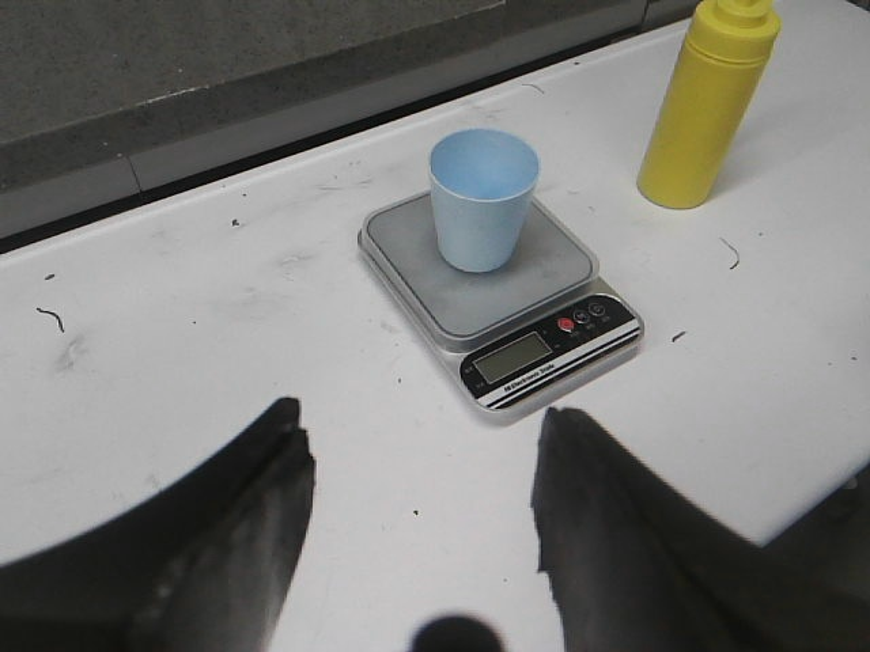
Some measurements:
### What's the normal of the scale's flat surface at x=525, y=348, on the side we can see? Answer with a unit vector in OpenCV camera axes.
x=0.09, y=-0.54, z=-0.84

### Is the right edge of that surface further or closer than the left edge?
further

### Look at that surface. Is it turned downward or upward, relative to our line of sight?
up

